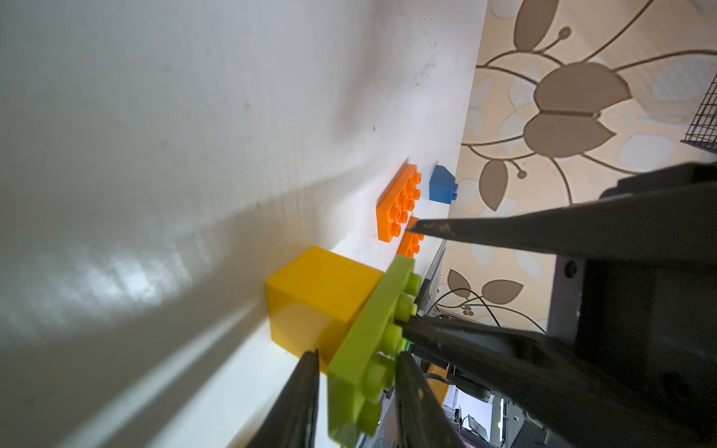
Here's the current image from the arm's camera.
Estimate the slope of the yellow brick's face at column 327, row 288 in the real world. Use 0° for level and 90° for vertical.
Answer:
88°
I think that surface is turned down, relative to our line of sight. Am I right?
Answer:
No
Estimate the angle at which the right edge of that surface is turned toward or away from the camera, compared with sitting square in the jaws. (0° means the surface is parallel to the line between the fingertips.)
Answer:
4° away
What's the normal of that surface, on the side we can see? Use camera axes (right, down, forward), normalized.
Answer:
(0.07, -0.87, -0.49)
